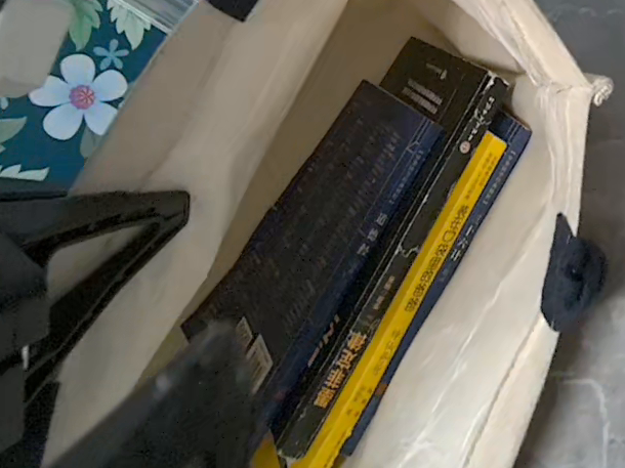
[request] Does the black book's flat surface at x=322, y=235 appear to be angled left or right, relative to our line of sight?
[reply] left
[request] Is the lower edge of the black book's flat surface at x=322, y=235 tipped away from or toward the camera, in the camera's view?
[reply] toward
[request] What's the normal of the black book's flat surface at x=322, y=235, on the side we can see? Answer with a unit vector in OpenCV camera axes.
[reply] x=-0.76, y=-0.25, z=-0.60
